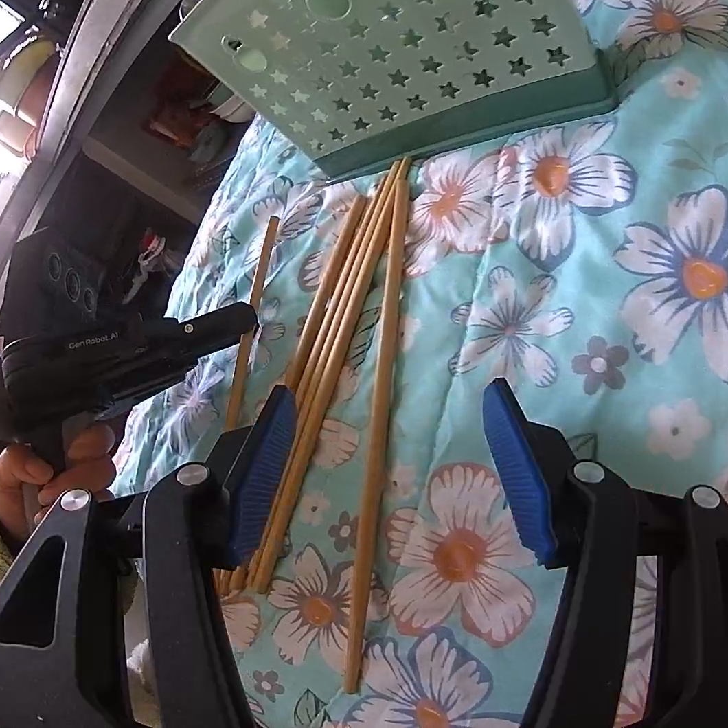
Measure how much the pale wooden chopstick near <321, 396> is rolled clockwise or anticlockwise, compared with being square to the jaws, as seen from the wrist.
20° clockwise
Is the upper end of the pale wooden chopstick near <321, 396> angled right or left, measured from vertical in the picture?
Right
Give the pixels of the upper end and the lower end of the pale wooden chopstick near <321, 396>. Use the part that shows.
<391, 198> and <257, 592>
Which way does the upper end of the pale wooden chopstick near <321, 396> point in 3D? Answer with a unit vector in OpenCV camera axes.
(0.31, -0.95, 0.09)
